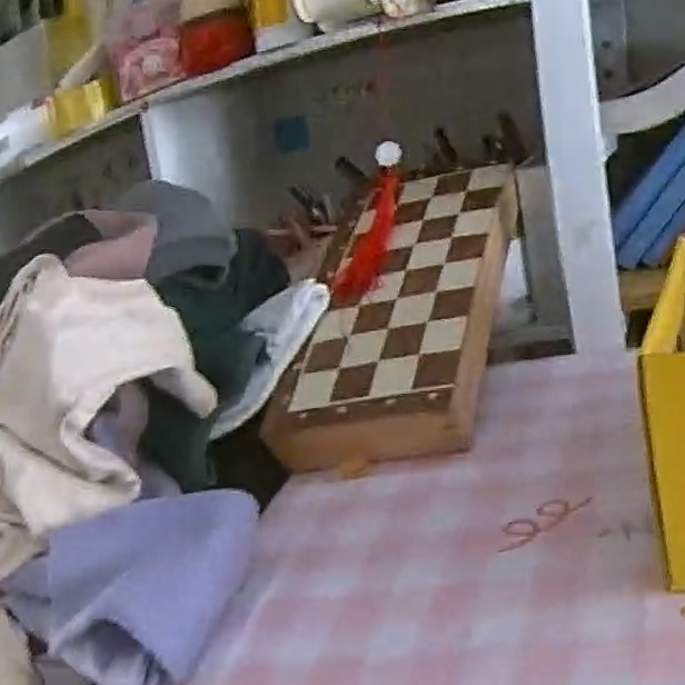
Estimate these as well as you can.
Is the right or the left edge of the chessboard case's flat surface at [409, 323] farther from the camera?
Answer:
left
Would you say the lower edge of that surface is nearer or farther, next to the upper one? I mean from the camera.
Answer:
nearer
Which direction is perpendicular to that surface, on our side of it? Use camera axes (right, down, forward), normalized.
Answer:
x=-0.40, y=-0.68, z=-0.61
